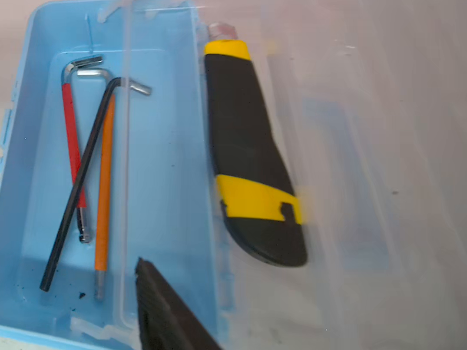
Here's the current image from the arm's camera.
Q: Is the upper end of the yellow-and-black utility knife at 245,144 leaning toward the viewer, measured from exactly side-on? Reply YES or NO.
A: NO
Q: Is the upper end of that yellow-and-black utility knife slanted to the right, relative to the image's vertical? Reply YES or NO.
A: NO
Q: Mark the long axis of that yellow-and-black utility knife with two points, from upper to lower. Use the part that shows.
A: 220,38 and 272,266
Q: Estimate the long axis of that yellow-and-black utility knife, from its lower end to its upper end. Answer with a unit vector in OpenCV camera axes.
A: [-0.13, -0.94, 0.30]
